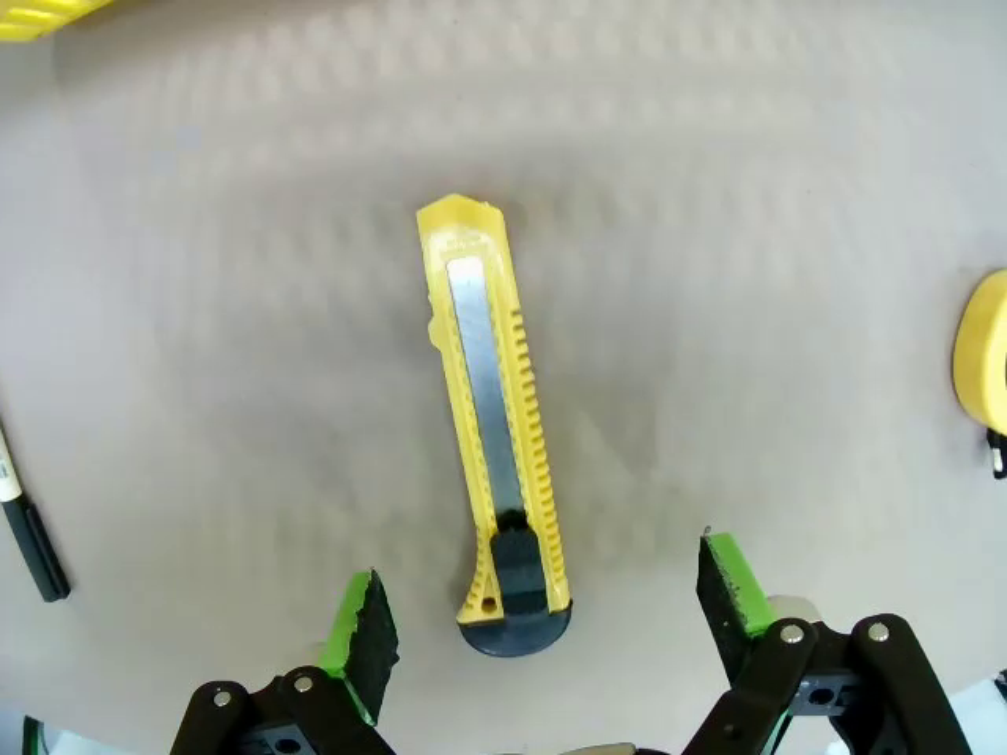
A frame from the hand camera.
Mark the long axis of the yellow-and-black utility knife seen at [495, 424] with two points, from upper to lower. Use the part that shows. [459, 194] and [533, 654]
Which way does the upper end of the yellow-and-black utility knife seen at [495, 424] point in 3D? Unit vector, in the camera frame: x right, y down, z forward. (-0.15, -0.96, -0.23)
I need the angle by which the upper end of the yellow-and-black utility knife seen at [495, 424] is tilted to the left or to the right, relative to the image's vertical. 9° left.
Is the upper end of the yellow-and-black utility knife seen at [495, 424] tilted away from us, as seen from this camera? Nope.
